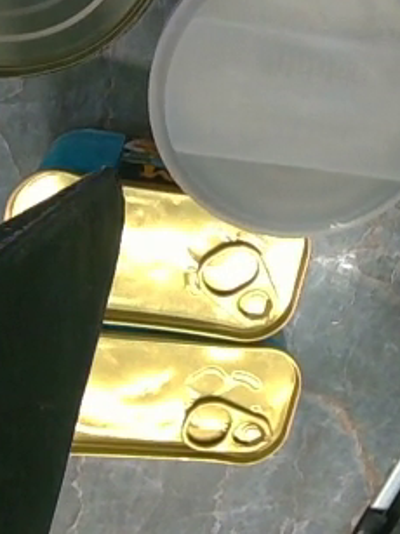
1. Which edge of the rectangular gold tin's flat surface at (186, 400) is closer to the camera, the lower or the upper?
the upper edge
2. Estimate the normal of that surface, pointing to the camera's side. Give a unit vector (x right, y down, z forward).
[0.00, 0.52, -0.85]
